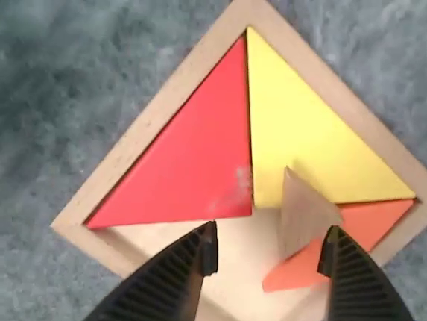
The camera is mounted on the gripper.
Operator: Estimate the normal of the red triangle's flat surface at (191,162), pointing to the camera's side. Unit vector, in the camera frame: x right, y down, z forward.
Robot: x=-0.05, y=0.22, z=-0.97
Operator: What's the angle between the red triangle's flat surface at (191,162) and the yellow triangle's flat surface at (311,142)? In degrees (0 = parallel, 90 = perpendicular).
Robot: 2 degrees
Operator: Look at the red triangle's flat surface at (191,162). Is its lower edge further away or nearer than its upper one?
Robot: further away
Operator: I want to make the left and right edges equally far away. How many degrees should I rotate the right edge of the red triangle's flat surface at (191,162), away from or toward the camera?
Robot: turn it away from the camera by 7 degrees
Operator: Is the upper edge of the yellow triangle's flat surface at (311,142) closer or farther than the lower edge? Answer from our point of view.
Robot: closer
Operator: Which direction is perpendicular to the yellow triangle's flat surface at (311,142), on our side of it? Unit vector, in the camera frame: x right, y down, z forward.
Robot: x=-0.02, y=0.23, z=-0.97
